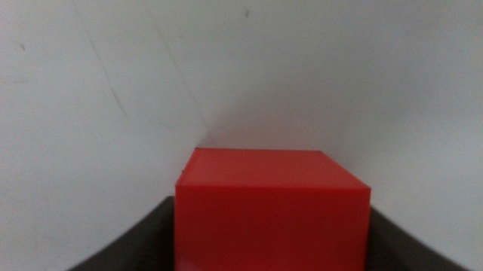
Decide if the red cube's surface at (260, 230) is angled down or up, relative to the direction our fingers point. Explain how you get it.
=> Normal (right, down, forward): x=0.08, y=0.15, z=-0.99
Fingers: x=0.00, y=-0.35, z=0.94
Result: Up.
